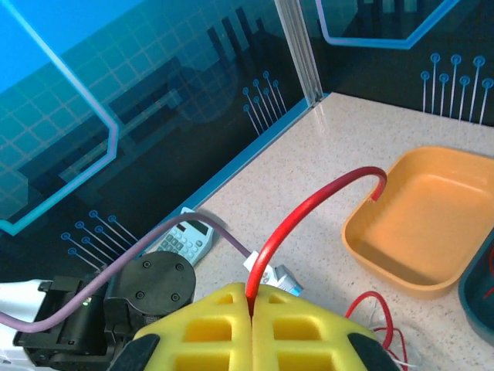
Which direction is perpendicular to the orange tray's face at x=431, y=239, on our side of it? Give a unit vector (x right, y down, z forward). [-0.39, -0.65, -0.65]
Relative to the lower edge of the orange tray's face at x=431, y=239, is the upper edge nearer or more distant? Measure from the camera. More distant.
